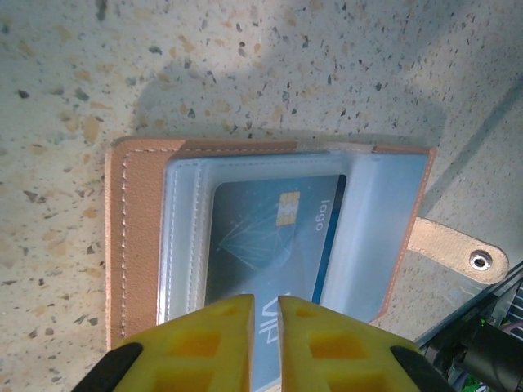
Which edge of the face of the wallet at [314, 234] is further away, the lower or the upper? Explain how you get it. Normal (right, down, forward): [0.63, 0.31, -0.71]
Result: Lower.
